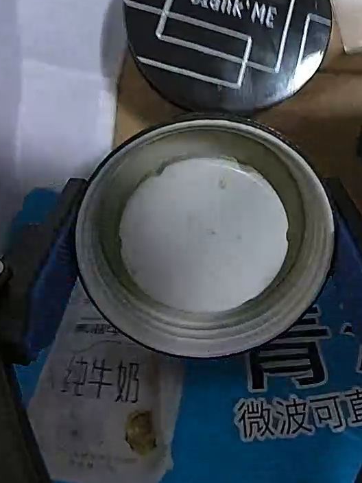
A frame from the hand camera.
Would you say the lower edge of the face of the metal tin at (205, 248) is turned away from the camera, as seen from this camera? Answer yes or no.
yes
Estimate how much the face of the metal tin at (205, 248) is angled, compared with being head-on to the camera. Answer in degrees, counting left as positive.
1
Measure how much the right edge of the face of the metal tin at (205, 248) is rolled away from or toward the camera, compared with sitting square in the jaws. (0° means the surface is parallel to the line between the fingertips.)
3 deg toward the camera
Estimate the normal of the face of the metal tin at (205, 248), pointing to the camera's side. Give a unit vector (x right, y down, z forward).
(-0.08, 0.15, -0.98)
